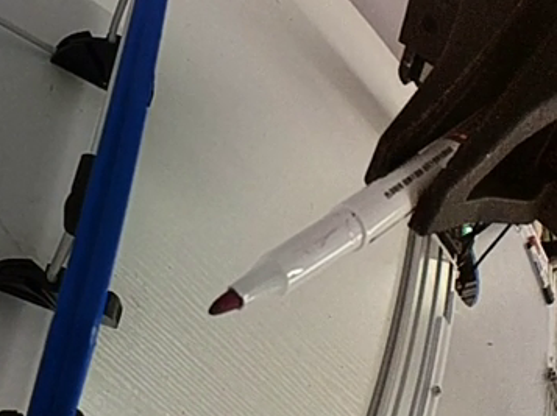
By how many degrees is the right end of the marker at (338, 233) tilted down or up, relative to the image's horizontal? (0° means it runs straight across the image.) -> 34 degrees up
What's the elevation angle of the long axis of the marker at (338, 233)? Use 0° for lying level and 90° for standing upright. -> 17 degrees
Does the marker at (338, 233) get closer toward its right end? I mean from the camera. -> no
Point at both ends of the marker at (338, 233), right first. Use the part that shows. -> (460, 143) and (210, 313)
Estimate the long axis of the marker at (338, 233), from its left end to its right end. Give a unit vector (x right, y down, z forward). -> x=0.72, y=-0.40, z=0.57
